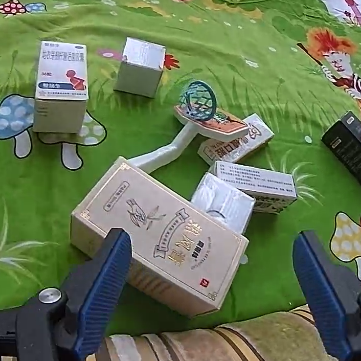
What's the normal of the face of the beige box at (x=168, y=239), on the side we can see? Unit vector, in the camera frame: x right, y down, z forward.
(0.31, -0.47, -0.83)

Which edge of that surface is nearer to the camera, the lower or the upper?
lower

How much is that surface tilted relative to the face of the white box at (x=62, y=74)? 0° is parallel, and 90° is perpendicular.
4 deg

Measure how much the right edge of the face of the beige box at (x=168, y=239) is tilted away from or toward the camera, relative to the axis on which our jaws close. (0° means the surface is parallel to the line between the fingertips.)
22 deg away

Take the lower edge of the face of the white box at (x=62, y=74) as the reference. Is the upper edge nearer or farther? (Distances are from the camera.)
farther

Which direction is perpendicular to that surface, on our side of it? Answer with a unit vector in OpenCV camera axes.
(0.37, -0.47, -0.80)

